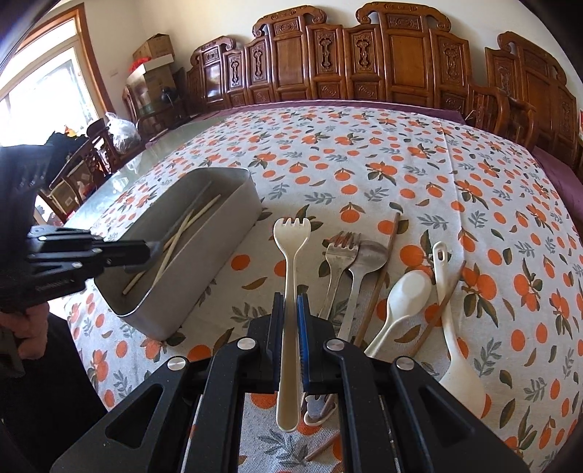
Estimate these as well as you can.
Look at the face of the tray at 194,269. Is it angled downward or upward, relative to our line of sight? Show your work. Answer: Normal (right, down, forward): (0.88, 0.22, -0.42)
Result: downward
